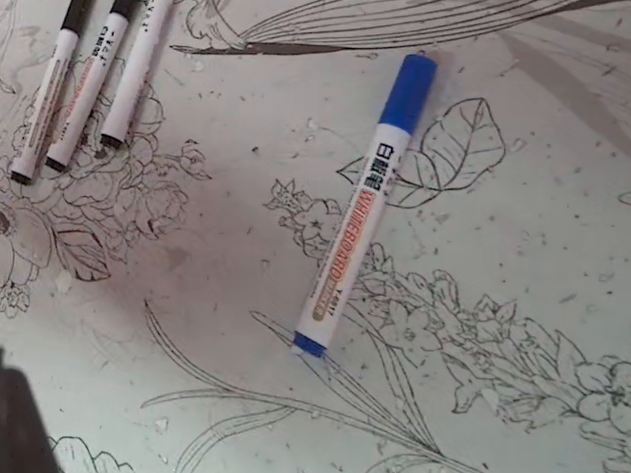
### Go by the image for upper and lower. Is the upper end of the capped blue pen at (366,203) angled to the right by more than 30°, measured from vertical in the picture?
No

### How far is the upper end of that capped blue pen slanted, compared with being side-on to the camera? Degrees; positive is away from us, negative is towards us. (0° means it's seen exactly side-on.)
11

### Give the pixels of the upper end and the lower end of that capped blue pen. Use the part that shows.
(425,54) and (307,352)

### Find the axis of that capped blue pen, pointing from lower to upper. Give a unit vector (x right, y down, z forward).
(0.40, -0.91, 0.12)

